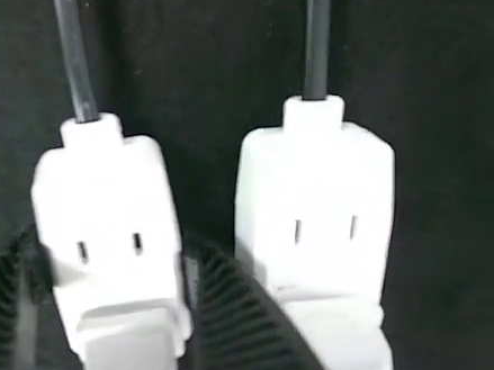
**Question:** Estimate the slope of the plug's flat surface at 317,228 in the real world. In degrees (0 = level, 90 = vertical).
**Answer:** 6 deg

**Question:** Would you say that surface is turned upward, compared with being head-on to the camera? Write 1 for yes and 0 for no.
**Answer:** 0

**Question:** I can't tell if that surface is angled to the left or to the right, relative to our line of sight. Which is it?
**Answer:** Right

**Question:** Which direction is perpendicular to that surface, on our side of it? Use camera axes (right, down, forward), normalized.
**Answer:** [0.13, 0.37, -0.92]

